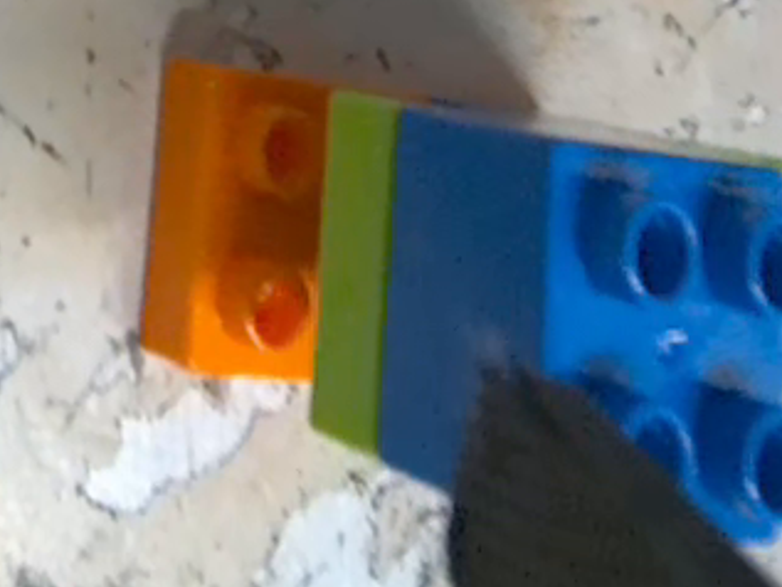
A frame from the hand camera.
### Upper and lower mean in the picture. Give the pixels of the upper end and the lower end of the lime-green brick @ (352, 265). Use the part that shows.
(363, 93) and (342, 446)

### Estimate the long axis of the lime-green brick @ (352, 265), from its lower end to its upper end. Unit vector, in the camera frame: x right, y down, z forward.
x=0.12, y=-0.99, z=-0.10

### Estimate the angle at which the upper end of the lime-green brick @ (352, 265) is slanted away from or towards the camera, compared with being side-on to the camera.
5° towards

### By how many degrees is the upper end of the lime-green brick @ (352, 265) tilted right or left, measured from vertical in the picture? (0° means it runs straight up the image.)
3° right

